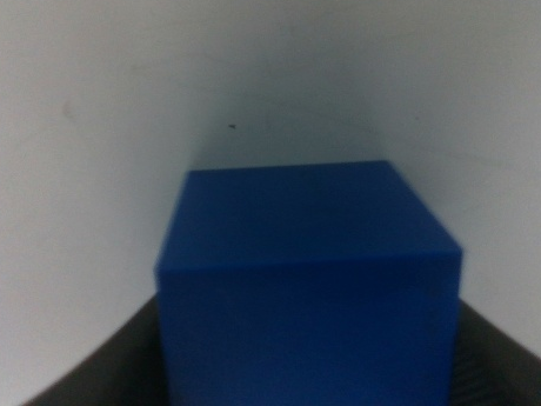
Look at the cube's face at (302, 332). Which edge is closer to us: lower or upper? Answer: the upper edge
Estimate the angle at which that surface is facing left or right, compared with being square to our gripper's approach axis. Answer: right by 3°
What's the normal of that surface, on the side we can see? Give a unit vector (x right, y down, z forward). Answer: (0.04, 0.34, -0.94)
